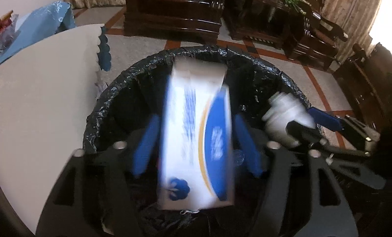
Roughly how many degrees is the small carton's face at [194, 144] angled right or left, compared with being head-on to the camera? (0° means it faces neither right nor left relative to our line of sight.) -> right by 9°
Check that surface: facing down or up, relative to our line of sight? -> up
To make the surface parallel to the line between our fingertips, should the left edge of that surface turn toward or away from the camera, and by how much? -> turn it away from the camera by 8°
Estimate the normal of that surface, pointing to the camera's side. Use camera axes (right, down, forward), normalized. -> (0.15, -0.38, -0.91)
